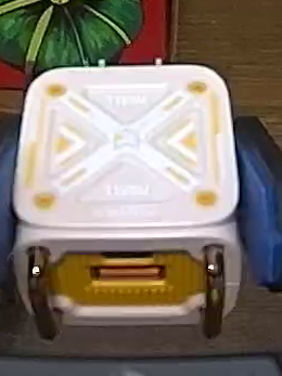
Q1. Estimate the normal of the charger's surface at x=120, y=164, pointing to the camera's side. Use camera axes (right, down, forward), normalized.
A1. (-0.03, -0.63, -0.78)

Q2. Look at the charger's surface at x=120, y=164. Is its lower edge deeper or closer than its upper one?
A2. Closer.

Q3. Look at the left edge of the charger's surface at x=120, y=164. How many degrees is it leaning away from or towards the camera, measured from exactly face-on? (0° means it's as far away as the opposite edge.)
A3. Away from the camera by 3°.

